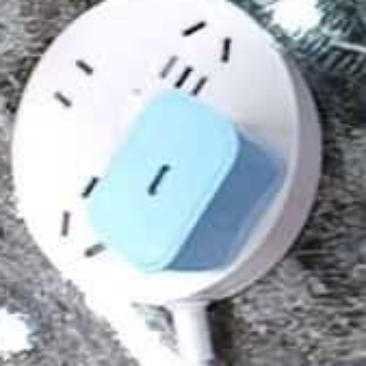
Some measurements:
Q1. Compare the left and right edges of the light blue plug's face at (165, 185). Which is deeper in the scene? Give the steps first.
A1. Normal (right, down, forward): x=-0.37, y=-0.13, z=-0.92
Result: the left edge

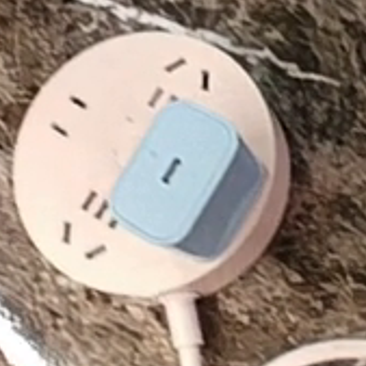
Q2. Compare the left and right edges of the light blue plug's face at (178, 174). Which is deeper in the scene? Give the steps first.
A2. Normal (right, down, forward): x=-0.28, y=-0.24, z=-0.93
Result: the left edge

